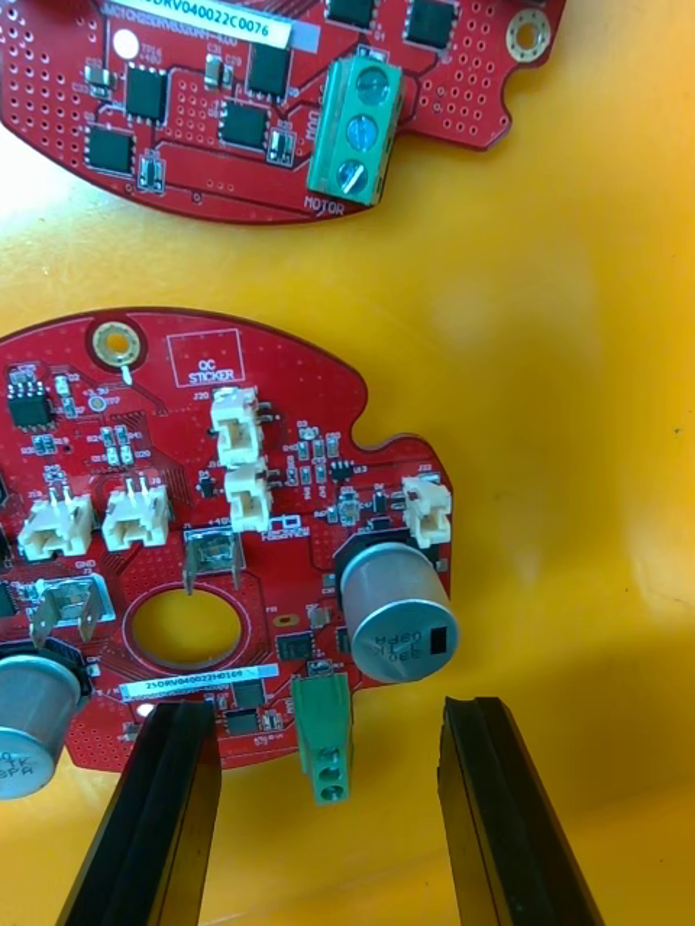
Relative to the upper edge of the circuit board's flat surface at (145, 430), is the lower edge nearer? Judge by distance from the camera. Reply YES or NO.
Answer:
NO
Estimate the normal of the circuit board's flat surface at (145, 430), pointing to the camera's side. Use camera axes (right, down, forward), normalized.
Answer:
x=0.15, y=0.47, z=-0.87
